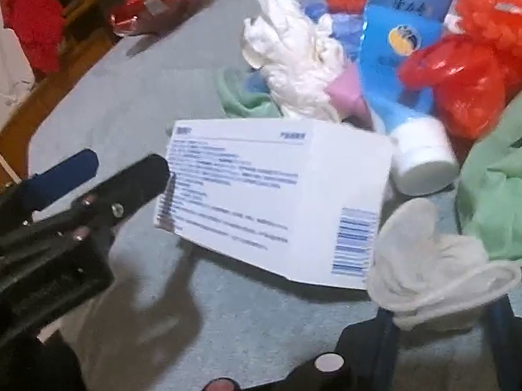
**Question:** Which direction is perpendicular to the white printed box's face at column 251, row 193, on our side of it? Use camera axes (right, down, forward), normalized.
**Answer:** [-0.70, -0.12, -0.70]

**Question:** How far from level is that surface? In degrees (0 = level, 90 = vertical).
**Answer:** 32°

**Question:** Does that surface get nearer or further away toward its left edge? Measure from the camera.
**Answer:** further away

